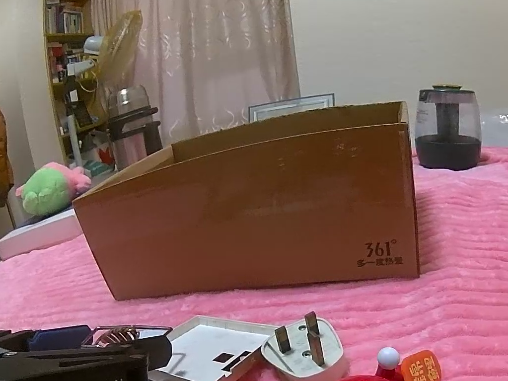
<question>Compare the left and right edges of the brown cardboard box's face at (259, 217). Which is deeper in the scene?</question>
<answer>left</answer>
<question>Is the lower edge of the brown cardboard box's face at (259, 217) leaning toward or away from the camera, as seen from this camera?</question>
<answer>away</answer>
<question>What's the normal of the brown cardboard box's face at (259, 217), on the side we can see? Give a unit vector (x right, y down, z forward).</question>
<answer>[-0.33, 0.32, -0.88]</answer>
